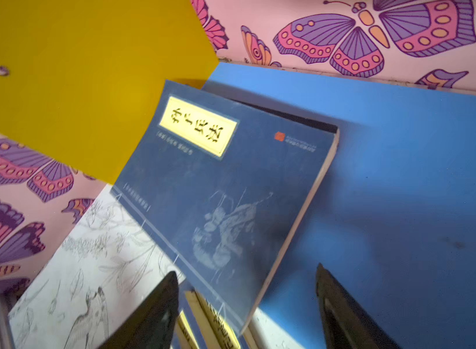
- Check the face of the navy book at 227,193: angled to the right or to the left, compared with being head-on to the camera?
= To the left
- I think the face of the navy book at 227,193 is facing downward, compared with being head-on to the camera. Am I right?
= No
